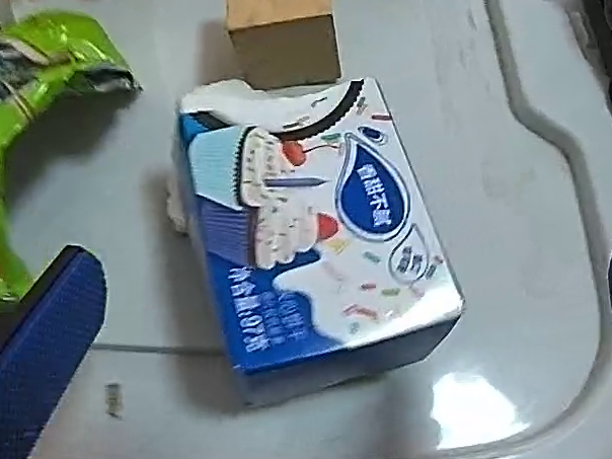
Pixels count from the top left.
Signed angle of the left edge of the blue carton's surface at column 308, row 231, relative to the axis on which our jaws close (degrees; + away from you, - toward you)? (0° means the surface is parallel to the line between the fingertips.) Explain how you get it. Normal (right, down, forward): (0.03, -0.41, -0.91)
Line between the fingertips: (1.00, 0.01, -0.08)
Result: -6
